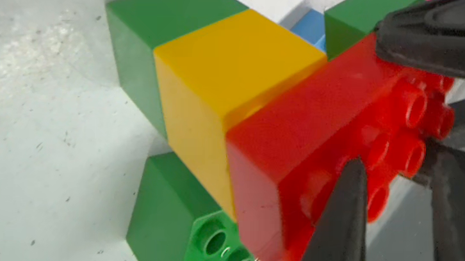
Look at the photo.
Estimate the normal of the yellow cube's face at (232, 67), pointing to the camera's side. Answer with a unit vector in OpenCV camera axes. x=-0.14, y=-0.72, z=-0.68
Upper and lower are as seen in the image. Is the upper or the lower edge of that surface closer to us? lower
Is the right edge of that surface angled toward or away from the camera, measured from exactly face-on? toward
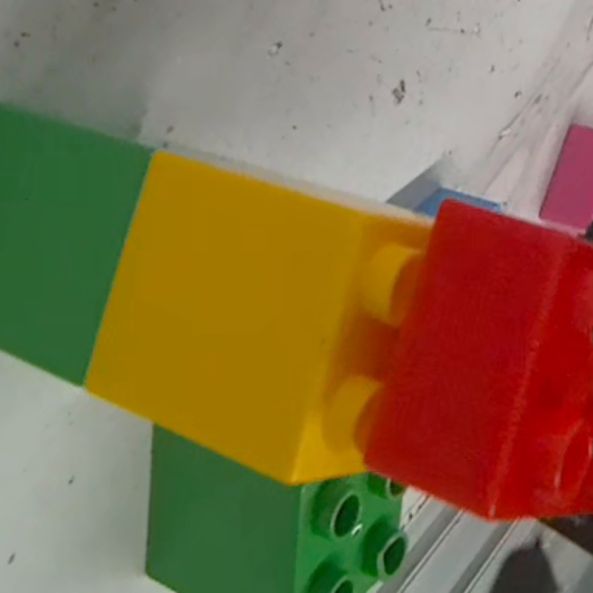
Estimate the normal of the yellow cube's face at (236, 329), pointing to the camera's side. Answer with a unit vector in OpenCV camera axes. x=-0.60, y=-0.05, z=-0.80
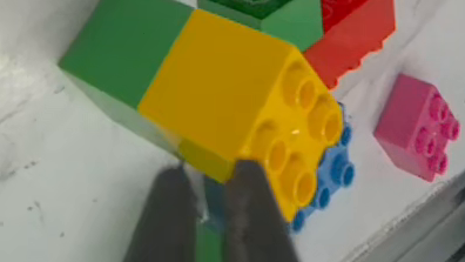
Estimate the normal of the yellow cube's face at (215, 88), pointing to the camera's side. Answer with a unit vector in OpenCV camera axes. x=-0.43, y=-0.46, z=-0.78
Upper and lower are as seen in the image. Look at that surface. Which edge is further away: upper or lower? upper
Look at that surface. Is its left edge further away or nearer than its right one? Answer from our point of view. further away
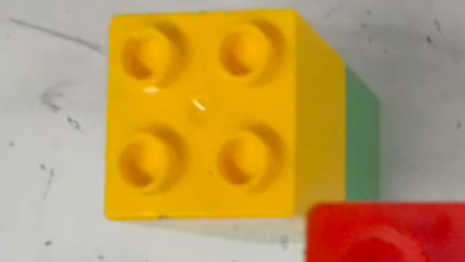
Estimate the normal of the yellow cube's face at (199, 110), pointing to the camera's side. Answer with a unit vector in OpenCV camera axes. x=-0.27, y=-0.13, z=-0.96
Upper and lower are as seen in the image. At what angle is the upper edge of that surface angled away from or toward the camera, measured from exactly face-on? away by 9 degrees
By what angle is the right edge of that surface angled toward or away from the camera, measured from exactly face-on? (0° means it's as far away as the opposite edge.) toward by 17 degrees
